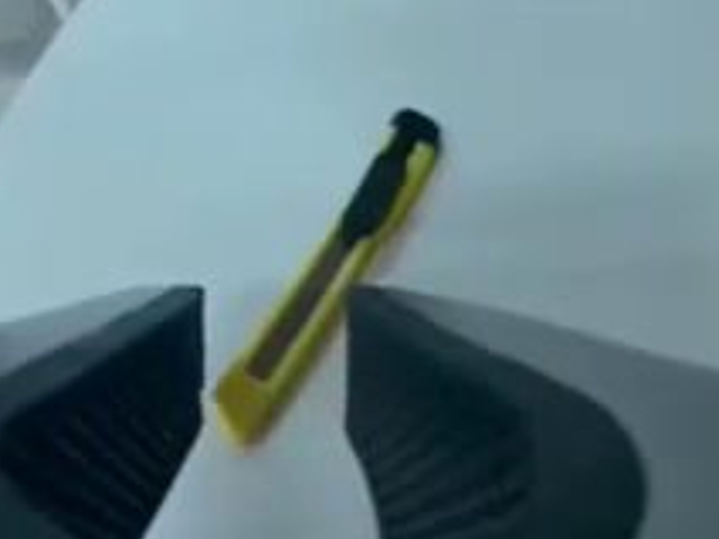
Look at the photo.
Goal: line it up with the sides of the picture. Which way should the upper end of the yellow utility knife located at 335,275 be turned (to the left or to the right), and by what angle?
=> Turn it to the left by 34°.
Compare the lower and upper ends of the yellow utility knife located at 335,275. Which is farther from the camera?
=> The upper end.
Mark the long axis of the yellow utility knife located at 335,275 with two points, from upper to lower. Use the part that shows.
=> 432,121 and 222,433
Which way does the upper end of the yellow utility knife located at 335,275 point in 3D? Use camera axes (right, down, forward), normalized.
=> (0.52, -0.81, 0.28)
